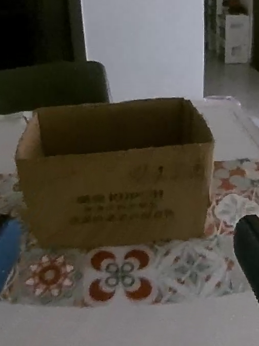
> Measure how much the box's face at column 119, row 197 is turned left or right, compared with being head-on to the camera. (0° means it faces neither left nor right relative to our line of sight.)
2 degrees right
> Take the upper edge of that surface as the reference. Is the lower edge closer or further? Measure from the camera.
Further
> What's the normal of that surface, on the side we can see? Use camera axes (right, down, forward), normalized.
(0.06, 0.58, -0.81)
